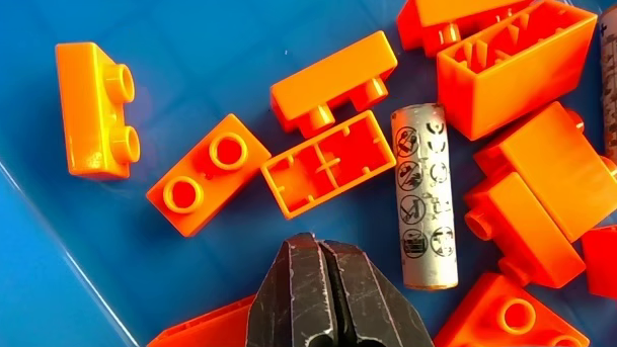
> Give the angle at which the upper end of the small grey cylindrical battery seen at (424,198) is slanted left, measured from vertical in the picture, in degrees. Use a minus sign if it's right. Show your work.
Ends: upper (417,105); lower (431,290)
Result: 4
